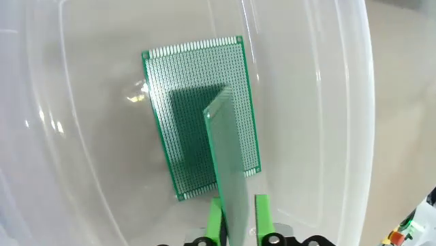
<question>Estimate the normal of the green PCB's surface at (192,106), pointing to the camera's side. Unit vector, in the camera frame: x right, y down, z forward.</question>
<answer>[0.36, 0.15, -0.92]</answer>
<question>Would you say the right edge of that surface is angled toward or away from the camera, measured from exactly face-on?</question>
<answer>Away.</answer>
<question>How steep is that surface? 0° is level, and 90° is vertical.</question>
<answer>1 degree.</answer>
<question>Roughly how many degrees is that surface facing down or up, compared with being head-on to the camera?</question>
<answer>5 degrees down.</answer>
